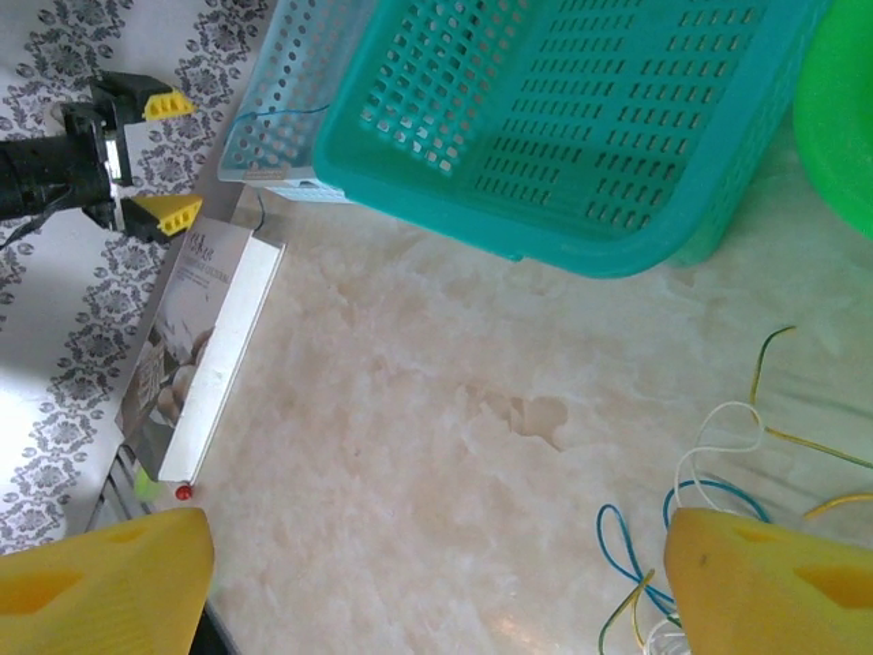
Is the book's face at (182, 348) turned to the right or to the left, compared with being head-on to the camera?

Left.

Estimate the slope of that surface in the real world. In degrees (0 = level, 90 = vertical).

1°.

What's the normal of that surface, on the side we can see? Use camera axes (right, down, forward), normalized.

(-0.65, -0.27, -0.71)

